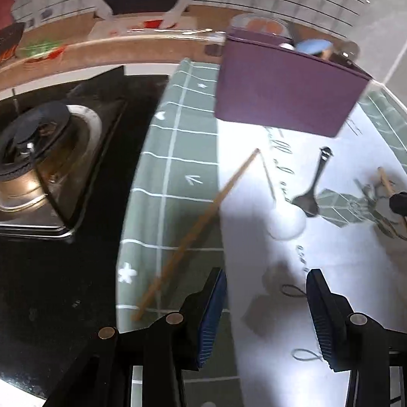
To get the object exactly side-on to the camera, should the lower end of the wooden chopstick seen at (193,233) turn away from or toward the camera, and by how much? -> turn it away from the camera by 33°
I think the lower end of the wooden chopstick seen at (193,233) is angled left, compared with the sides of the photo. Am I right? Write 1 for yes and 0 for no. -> 1
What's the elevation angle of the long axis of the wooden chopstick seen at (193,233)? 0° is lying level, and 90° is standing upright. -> 2°
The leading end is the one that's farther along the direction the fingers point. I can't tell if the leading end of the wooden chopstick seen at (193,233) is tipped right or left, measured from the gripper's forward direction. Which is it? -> right
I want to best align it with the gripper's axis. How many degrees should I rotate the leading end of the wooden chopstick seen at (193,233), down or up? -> turn it down by 31°
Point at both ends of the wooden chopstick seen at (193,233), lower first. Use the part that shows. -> (134,320) and (259,149)
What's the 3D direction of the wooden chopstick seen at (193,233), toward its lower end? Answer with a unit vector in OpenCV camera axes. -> x=-0.53, y=0.65, z=-0.55
